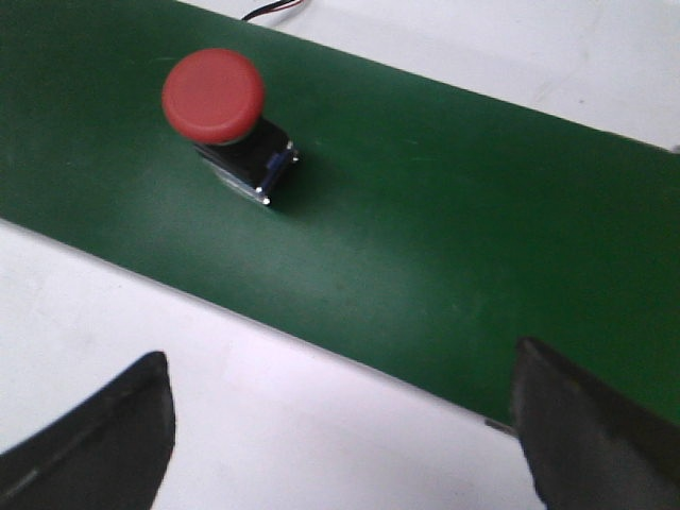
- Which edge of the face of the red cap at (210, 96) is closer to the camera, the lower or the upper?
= The lower edge.
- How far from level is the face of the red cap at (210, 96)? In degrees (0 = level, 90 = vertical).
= 1°.
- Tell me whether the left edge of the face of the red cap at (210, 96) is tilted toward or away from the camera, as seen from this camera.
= Away from the camera.
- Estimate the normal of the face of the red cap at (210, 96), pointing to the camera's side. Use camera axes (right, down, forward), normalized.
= (-0.07, -0.20, -0.98)
